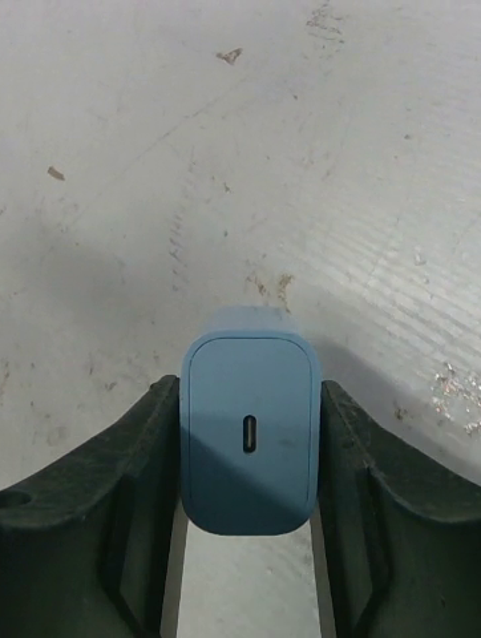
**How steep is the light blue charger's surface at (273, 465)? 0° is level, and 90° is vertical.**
33 degrees

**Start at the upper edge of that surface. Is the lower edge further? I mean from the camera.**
Yes

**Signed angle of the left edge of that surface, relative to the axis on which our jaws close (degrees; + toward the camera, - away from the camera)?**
1

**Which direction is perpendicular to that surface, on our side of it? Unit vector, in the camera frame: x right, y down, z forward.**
x=-0.01, y=0.13, z=-0.99

